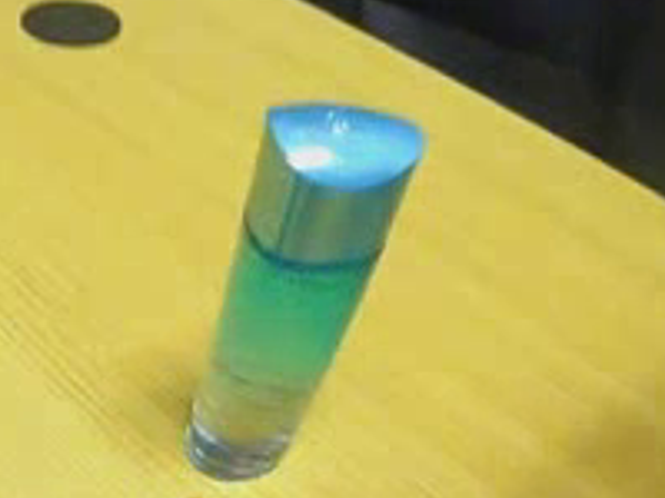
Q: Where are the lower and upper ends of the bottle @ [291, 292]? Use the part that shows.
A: [220, 476] and [349, 105]
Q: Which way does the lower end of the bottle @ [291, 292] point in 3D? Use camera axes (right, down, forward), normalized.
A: [-0.23, 0.74, 0.64]
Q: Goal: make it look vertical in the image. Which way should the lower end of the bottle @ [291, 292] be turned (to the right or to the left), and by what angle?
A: turn it 19° right
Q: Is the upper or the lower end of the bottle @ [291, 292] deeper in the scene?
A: lower
